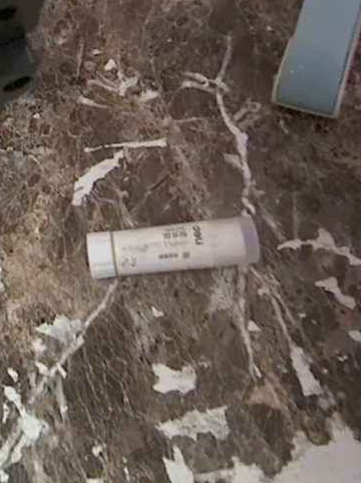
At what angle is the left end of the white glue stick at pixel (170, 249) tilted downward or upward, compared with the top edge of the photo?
5 deg down
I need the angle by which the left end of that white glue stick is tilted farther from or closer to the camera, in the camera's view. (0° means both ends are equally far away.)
2 deg closer
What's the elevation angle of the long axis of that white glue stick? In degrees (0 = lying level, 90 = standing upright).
1 deg
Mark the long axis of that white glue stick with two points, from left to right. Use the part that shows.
(87, 257) and (258, 241)
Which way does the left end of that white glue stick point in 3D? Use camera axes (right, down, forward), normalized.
x=-0.99, y=0.12, z=-0.05
